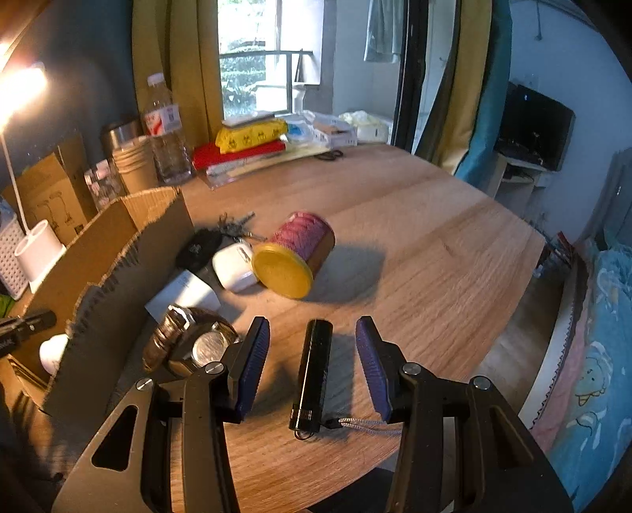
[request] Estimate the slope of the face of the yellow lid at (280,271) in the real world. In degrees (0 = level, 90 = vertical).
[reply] 86°
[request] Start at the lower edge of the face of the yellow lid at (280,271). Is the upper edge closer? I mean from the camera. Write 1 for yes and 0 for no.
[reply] 1
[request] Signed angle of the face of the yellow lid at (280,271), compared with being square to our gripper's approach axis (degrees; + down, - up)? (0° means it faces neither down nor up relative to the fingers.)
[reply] 26
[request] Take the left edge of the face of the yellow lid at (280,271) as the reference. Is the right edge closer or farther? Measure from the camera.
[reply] closer
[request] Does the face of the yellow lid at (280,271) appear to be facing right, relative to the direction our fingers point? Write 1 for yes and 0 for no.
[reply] 0
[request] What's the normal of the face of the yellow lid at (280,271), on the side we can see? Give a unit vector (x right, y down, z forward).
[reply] (-0.39, 0.59, -0.70)
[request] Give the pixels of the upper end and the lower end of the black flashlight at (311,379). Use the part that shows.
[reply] (320,319) and (302,439)
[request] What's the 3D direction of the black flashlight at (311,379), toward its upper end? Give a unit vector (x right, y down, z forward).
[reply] (0.12, -0.70, 0.71)
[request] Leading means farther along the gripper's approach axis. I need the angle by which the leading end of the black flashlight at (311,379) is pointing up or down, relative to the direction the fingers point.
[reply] 30° up
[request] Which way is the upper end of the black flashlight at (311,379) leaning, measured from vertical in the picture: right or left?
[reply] right
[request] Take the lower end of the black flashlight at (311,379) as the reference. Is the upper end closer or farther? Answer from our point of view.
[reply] farther
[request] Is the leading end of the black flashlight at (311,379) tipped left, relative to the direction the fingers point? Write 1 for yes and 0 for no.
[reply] 0
